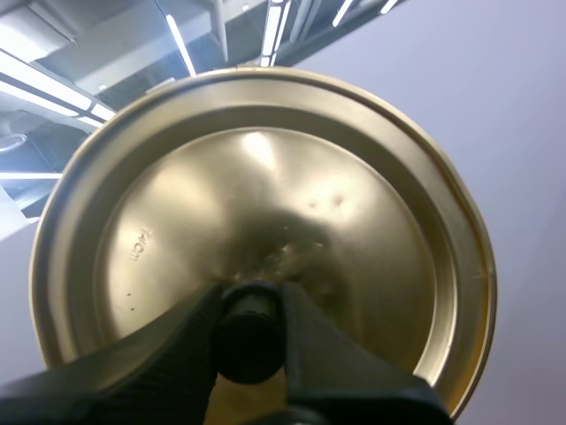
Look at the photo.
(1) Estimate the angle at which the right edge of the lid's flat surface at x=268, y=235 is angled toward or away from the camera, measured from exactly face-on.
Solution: toward by 4 degrees
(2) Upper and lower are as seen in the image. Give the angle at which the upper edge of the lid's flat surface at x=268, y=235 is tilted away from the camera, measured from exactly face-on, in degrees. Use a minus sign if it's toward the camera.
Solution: -6
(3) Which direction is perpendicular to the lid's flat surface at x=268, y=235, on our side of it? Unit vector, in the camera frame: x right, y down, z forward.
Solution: x=-0.03, y=0.04, z=-1.00
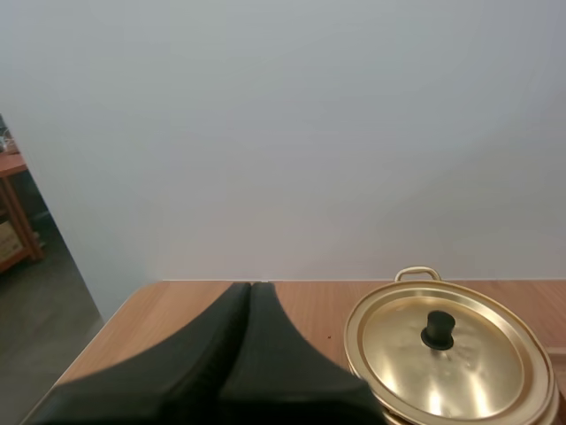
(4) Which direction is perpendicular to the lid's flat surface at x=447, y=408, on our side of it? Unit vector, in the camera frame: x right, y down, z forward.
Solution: x=-0.09, y=-0.90, z=-0.43
